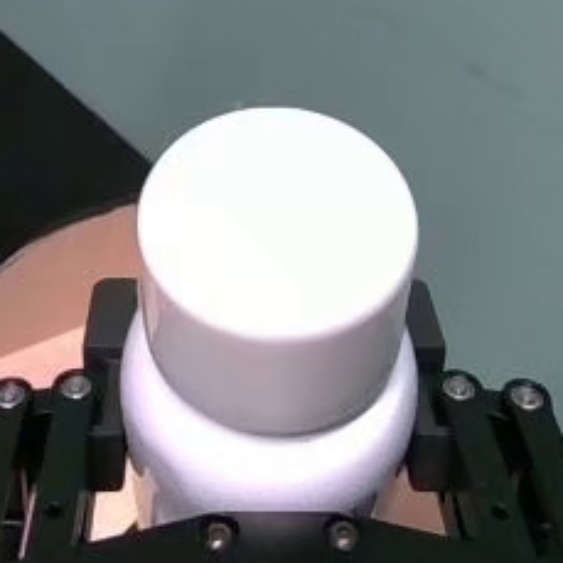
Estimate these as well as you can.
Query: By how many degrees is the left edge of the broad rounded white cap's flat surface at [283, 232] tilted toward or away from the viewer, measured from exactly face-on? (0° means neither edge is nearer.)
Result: 3° toward
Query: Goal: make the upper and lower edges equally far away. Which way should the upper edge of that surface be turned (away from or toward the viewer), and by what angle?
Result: turn it 32° toward the viewer
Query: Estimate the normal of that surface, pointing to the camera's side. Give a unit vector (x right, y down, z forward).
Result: x=0.05, y=-0.49, z=-0.87
